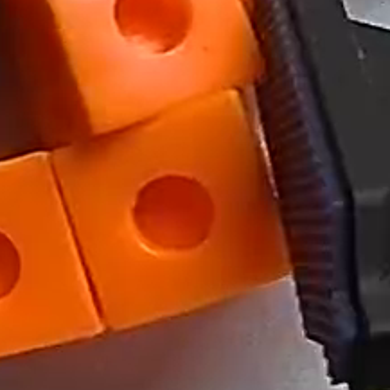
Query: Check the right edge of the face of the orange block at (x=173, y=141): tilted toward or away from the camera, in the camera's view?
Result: Away from the camera
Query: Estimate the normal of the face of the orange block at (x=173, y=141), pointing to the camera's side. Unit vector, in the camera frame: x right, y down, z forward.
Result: x=0.19, y=0.13, z=-0.97
